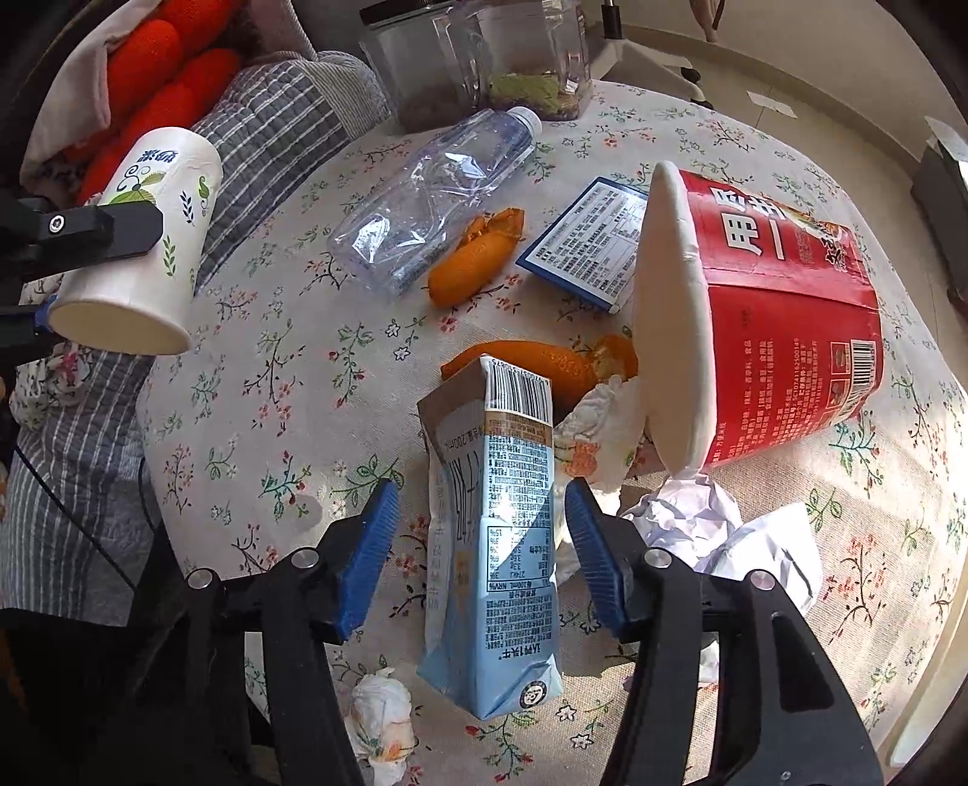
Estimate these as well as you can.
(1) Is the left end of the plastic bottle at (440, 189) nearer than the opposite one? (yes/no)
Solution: yes
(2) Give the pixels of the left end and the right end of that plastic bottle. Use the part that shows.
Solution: (358, 278) and (531, 111)
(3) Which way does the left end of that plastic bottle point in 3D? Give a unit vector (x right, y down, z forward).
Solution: (-0.56, 0.81, -0.18)
